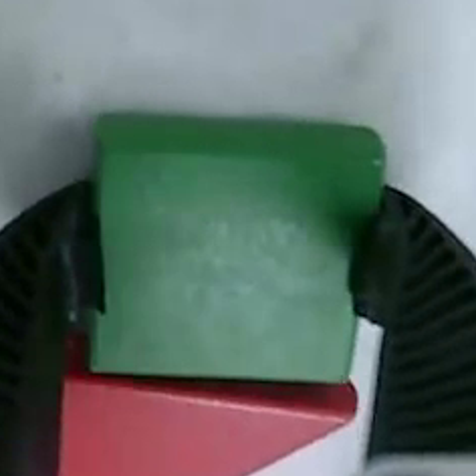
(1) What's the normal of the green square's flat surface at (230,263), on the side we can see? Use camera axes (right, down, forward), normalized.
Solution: x=0.03, y=0.54, z=-0.84
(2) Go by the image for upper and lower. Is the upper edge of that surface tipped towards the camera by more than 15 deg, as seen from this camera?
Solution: yep
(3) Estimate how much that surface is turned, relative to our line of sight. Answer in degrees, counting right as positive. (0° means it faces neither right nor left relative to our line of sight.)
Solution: 2
